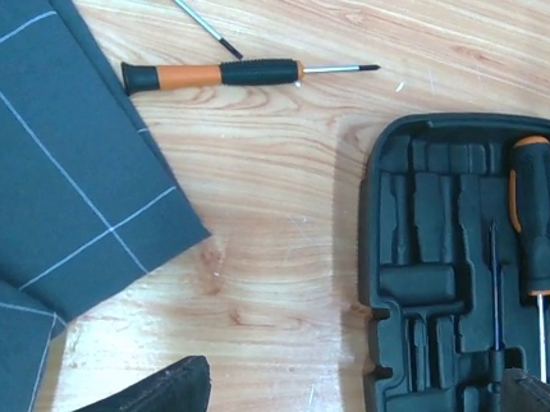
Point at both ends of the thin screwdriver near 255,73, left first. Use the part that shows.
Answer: 123,80 and 379,66
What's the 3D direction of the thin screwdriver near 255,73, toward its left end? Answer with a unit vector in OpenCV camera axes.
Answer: (-0.95, 0.16, -0.27)
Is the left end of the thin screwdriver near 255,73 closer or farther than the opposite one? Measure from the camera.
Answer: Closer.
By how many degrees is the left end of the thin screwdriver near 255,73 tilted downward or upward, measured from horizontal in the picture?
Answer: 3 deg down.
